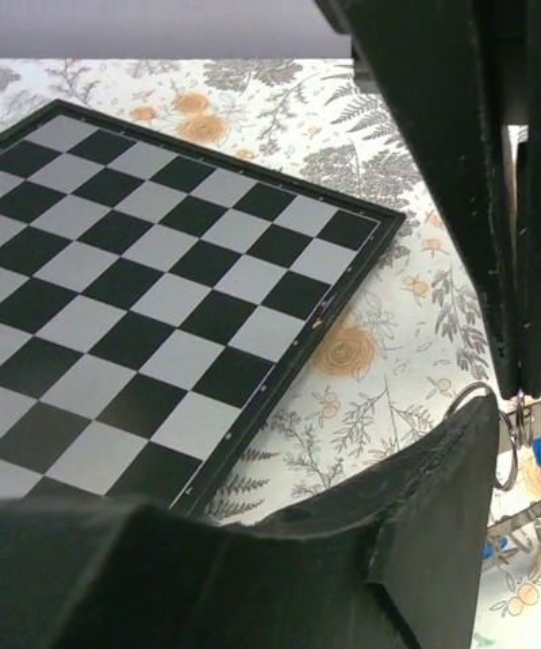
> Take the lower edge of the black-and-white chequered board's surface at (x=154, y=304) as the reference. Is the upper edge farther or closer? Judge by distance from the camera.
Farther.
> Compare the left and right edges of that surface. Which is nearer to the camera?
Right.
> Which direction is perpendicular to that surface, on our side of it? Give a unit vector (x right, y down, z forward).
x=-0.24, y=-0.58, z=-0.78
